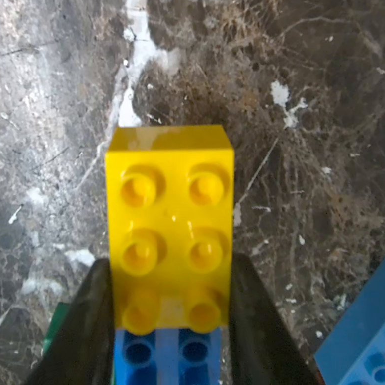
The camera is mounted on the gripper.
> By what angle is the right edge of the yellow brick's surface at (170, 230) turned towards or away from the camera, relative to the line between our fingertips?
3° away from the camera
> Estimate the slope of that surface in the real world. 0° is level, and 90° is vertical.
3°
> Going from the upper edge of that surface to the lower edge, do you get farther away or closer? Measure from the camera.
farther away
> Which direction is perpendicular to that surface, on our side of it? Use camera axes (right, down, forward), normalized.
(0.10, 0.42, -0.90)
